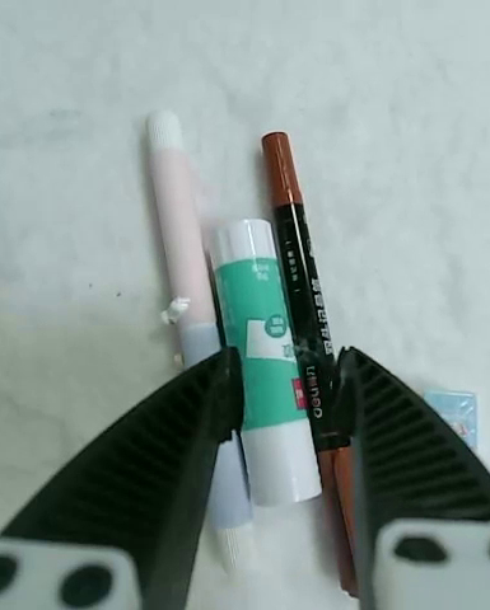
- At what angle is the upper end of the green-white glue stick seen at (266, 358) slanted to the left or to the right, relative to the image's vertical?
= left by 10 deg
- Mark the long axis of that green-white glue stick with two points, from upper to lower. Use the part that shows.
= (240, 219) and (292, 503)
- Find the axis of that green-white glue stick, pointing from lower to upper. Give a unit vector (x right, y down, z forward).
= x=-0.18, y=-0.97, z=0.15
